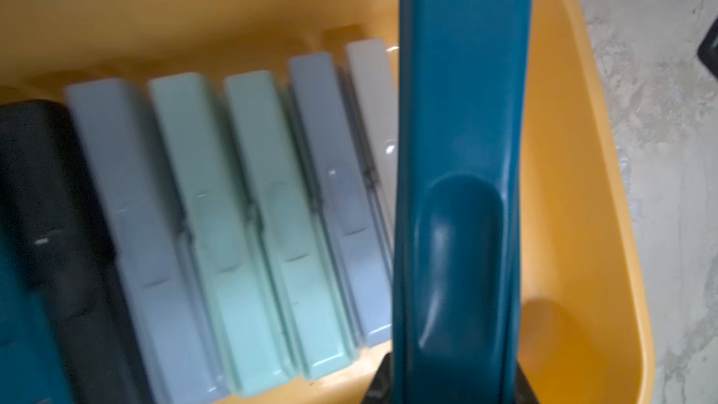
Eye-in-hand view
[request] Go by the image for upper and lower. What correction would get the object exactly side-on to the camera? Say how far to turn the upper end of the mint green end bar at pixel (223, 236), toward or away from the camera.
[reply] Turn it away from the camera by 5°
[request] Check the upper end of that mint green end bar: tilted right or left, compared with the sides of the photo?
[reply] Left
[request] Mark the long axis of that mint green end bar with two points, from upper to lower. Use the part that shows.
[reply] (180, 73) and (265, 393)
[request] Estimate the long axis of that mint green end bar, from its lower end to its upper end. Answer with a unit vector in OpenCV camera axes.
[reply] x=-0.23, y=-0.97, z=-0.09
